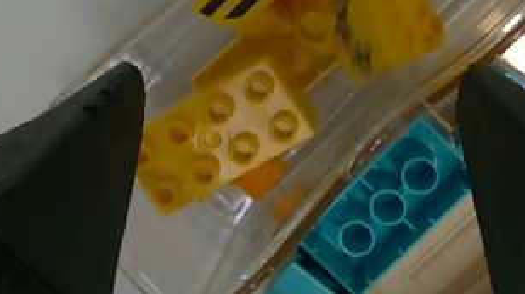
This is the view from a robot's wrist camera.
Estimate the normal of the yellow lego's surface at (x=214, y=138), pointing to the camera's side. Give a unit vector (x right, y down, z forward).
(-0.12, 0.37, -0.92)
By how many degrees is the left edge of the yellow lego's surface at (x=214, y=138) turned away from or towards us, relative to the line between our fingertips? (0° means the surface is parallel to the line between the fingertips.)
away from us by 3°
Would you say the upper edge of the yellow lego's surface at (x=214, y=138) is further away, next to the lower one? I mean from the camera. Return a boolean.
false
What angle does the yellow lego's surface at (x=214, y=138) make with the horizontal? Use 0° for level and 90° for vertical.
6°
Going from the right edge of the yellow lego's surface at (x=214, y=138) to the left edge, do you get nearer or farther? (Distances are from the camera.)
farther
